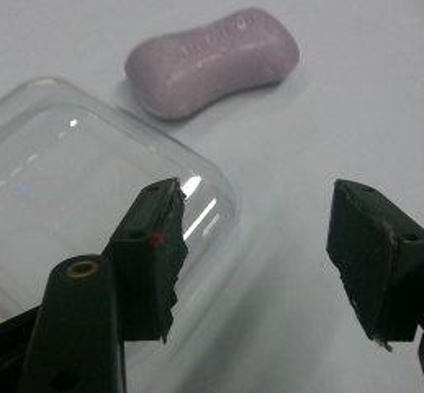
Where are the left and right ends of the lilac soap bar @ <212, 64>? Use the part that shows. <132, 91> and <295, 36>
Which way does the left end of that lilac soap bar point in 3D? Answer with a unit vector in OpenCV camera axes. (-0.89, 0.39, -0.23)
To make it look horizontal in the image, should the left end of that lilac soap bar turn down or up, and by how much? Turn it 18 degrees up.
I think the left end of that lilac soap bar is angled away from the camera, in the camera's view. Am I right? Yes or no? No.
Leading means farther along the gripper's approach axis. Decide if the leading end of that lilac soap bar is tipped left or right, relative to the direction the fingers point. Right.
